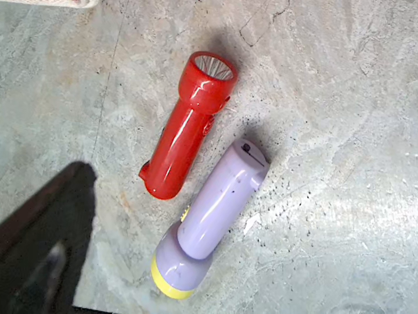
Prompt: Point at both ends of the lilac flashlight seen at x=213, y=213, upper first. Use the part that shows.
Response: x=257, y=147 and x=161, y=291

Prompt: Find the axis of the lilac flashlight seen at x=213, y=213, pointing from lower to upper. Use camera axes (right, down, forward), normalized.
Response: (0.53, -0.70, -0.48)

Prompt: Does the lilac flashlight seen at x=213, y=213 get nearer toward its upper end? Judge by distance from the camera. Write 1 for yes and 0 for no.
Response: 1

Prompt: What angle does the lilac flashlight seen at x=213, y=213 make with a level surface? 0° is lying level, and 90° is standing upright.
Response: 5°

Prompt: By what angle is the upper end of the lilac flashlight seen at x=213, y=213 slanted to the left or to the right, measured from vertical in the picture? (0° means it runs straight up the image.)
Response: 34° to the right

